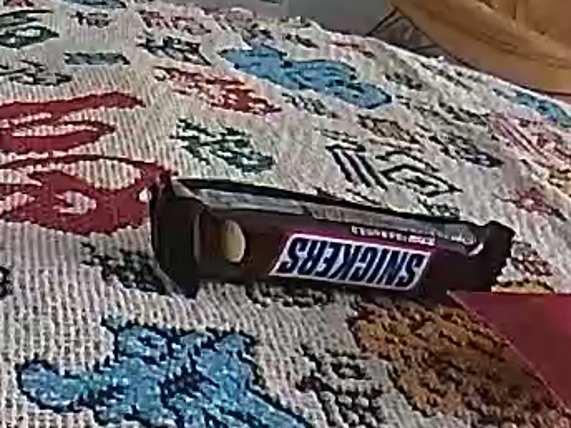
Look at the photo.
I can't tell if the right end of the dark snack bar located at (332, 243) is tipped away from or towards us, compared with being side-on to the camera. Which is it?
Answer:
Away from us
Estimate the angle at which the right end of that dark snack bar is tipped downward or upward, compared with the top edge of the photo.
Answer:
7° downward
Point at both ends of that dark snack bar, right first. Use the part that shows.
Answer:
(511, 271) and (151, 227)
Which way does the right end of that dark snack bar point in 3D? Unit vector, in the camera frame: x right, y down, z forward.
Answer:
x=0.88, y=0.06, z=0.47
